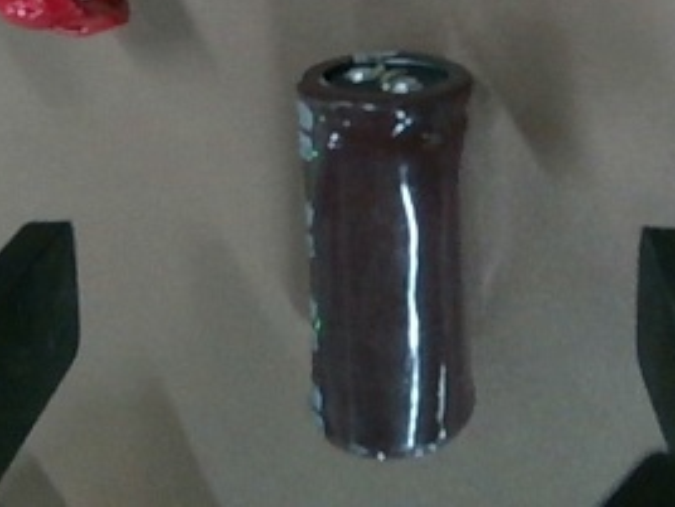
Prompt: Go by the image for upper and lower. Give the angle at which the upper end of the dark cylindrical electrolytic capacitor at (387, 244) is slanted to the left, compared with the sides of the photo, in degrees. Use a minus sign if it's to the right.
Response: 3

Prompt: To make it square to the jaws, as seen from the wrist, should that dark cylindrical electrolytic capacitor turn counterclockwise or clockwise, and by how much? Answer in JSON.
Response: {"turn": "CW", "degrees": 2}

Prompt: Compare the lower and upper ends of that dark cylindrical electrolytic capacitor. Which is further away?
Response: lower

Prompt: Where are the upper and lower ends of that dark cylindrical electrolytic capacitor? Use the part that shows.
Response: (376, 53) and (400, 459)

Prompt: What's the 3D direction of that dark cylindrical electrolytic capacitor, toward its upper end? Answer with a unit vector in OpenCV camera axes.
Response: (-0.07, -0.90, -0.42)

